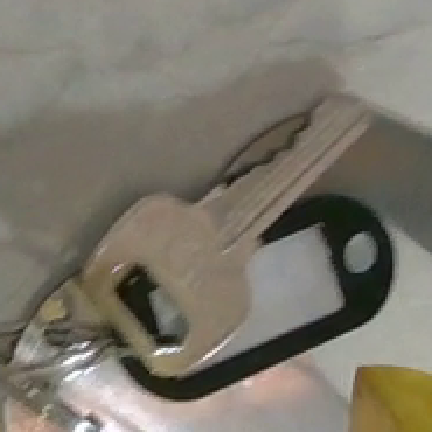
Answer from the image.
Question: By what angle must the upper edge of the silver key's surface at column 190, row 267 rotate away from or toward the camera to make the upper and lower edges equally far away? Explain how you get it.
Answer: Normal (right, down, forward): x=0.31, y=0.01, z=-0.95
Result: Turn it 4° away from the camera

